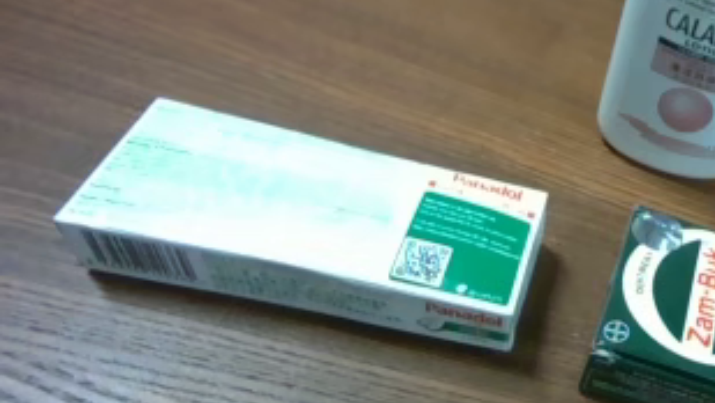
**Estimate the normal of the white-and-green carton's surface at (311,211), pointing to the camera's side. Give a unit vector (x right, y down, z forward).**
x=-0.09, y=-0.64, z=-0.77

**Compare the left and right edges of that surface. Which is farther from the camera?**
the left edge

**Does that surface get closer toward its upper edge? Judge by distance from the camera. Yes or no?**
no

